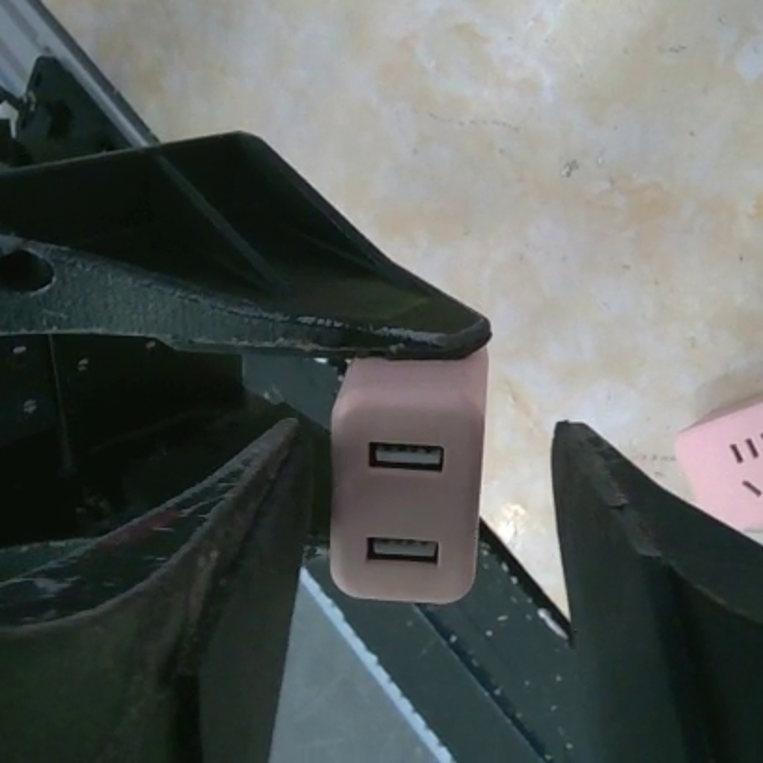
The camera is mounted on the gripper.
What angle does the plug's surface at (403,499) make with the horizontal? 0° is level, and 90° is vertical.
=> 36 degrees
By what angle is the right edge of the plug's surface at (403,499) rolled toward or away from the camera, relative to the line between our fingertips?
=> Away by 2 degrees
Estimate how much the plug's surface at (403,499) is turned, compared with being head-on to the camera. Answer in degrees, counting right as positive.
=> -1
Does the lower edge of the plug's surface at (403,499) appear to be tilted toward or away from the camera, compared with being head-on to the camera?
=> Away
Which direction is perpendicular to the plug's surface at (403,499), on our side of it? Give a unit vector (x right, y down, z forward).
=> [-0.05, 0.34, -0.94]
